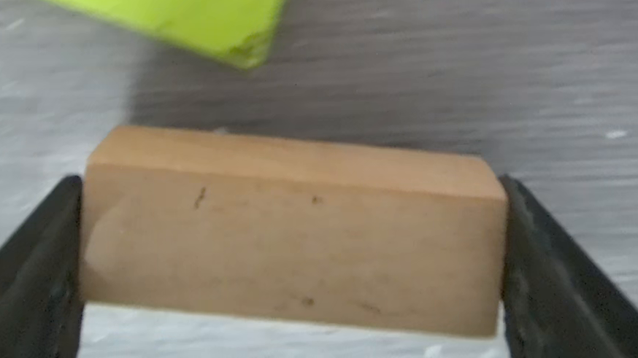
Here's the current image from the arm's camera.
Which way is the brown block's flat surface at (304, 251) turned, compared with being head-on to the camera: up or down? Down.
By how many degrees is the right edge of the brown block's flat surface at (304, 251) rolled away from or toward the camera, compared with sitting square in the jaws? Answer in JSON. {"direction": "toward", "degrees": 1}
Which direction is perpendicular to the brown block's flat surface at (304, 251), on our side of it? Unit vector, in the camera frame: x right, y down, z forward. [0.01, 0.47, -0.88]
